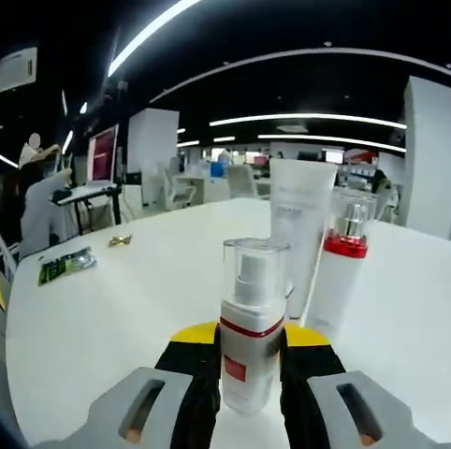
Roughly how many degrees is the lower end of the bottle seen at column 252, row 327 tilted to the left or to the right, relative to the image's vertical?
to the left by 6°

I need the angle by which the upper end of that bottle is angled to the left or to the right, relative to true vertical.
to the right by 1°

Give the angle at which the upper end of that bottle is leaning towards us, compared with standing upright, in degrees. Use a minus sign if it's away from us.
-19

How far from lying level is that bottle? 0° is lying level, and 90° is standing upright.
71°

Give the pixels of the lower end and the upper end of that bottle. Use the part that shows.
column 243, row 413 and column 261, row 239

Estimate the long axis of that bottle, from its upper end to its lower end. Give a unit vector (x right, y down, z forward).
x=-0.08, y=1.00, z=-0.02

